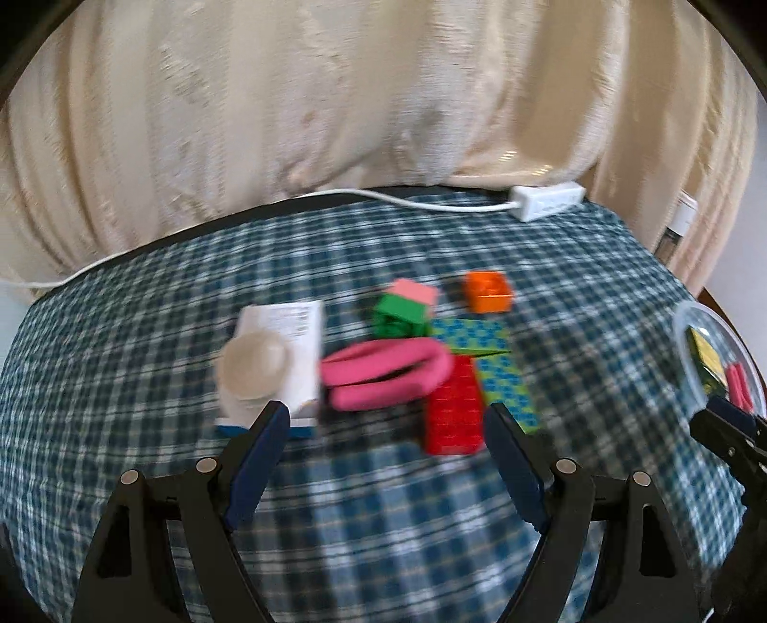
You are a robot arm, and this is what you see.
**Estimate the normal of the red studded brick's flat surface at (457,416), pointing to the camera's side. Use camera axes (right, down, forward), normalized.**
[0.04, -0.65, -0.76]

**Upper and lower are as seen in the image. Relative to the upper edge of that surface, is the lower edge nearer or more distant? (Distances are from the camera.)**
nearer

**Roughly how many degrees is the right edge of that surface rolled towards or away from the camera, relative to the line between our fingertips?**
2° away

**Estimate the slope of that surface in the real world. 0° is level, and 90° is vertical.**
4°

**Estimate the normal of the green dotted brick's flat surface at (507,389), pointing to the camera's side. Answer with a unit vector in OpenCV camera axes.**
[0.01, -0.71, -0.70]

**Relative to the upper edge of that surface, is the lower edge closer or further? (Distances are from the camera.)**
closer

